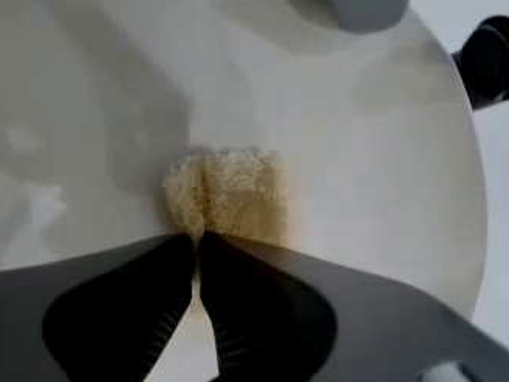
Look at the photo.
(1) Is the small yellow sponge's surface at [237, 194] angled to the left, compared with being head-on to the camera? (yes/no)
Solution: no
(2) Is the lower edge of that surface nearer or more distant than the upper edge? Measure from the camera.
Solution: more distant
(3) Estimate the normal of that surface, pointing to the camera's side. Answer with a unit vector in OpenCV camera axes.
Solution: (0.38, 0.27, -0.88)
